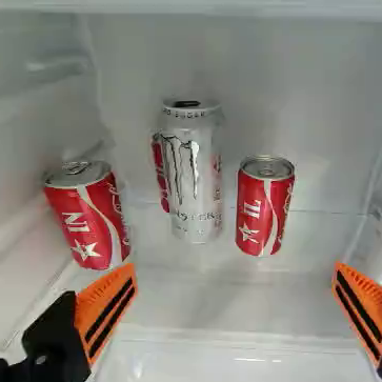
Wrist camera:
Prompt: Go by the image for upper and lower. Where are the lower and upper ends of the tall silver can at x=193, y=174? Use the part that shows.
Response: x=196, y=243 and x=188, y=99

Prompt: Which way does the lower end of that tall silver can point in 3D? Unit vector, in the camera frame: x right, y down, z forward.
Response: [0.05, 0.86, 0.50]

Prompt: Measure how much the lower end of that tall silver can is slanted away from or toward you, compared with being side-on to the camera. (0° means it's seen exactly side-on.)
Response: Away from me by 29 degrees.

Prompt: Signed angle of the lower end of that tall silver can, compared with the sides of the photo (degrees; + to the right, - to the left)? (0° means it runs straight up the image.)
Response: 3

